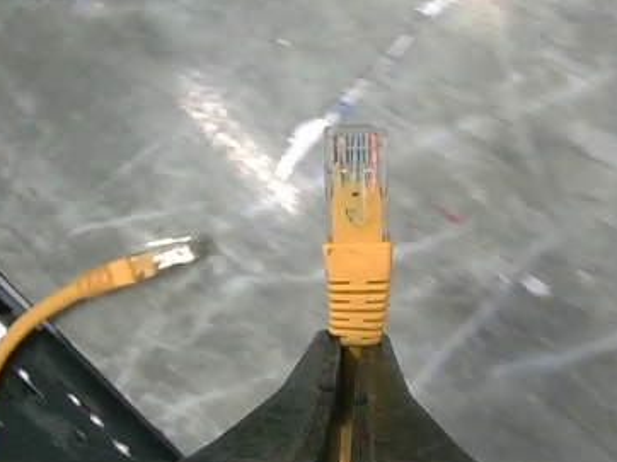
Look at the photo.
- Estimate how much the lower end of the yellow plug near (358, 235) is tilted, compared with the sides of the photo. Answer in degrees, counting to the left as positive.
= 1
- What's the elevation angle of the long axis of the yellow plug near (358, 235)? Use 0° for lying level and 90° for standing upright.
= 8°
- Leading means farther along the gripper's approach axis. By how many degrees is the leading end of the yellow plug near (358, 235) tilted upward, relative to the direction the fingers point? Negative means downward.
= 58
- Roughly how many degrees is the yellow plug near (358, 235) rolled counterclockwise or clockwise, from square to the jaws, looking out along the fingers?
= CW by 1°
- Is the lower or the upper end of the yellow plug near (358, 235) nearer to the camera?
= upper
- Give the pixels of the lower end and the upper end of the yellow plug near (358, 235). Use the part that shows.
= (357, 345) and (359, 125)
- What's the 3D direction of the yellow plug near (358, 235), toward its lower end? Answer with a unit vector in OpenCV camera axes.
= (0.01, 0.97, 0.26)
